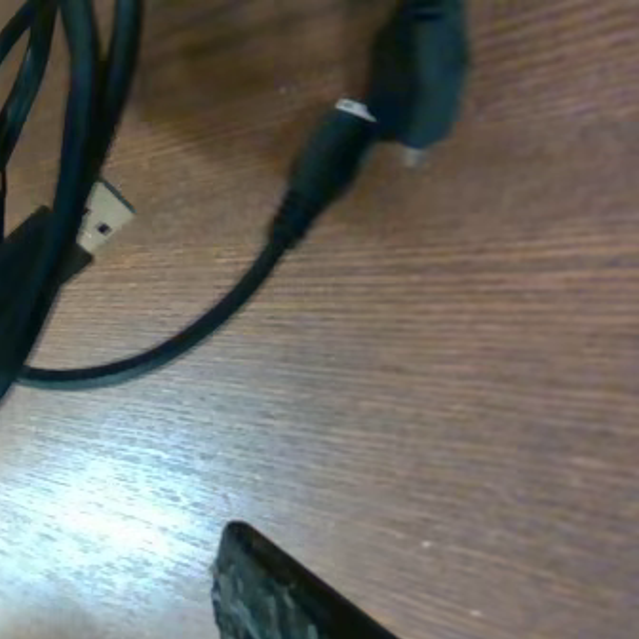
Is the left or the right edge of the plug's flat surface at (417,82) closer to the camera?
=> Right
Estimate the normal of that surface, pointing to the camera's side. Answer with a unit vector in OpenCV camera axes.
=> (-0.46, 0.09, -0.88)
